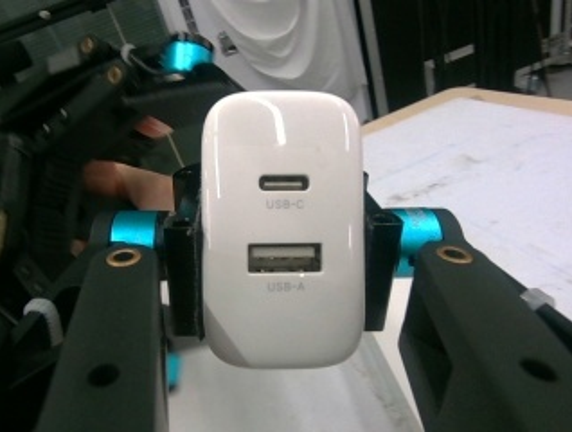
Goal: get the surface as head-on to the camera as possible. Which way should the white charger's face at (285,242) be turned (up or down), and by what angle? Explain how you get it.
Normal (right, down, forward): (0.09, 0.03, -1.00)
Result: turn it 6° up
